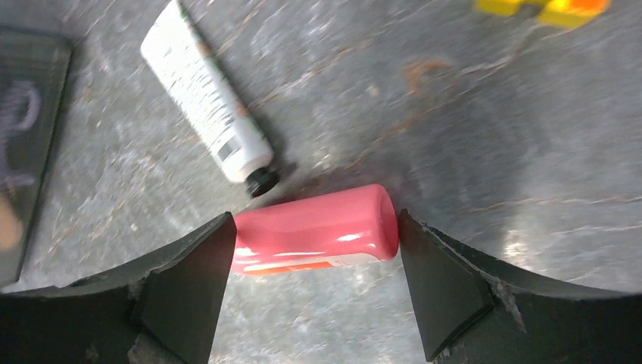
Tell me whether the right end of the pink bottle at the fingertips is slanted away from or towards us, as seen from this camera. towards
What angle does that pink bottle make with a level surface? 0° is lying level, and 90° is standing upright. 2°
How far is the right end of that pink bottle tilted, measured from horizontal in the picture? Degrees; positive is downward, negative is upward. -9
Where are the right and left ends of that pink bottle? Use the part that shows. (397, 221) and (228, 247)
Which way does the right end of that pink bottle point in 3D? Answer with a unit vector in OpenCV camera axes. x=0.90, y=-0.20, z=-0.40
